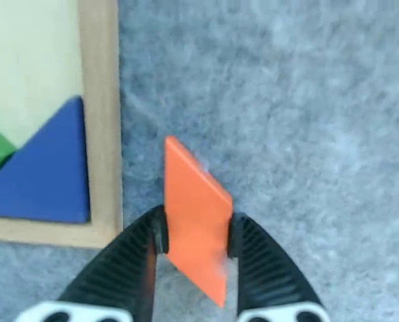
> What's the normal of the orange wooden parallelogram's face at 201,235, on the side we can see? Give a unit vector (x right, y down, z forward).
x=-0.10, y=0.34, z=-0.94
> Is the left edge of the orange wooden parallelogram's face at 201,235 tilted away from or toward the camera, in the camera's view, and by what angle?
away by 6 deg
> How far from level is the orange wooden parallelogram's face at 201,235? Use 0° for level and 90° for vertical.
3 deg
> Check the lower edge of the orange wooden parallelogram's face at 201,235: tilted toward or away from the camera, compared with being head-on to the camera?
away
